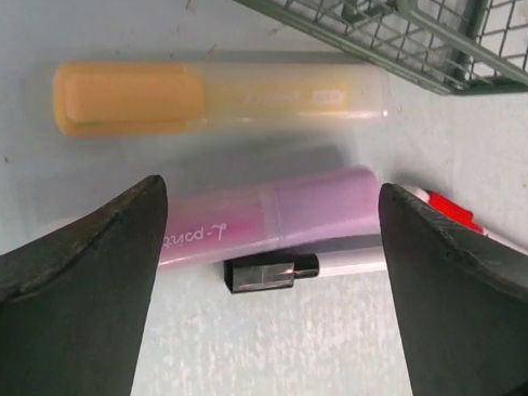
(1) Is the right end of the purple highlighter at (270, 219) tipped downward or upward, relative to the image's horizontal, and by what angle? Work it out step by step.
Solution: Ends: right (381, 195); left (156, 243)
Result: Up by 12°
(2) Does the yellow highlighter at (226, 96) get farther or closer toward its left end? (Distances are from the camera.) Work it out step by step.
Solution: Ends: left (53, 100); right (387, 93)
Axis, right to left (right, down, forward): [-0.93, 0.10, -0.34]
Result: Closer
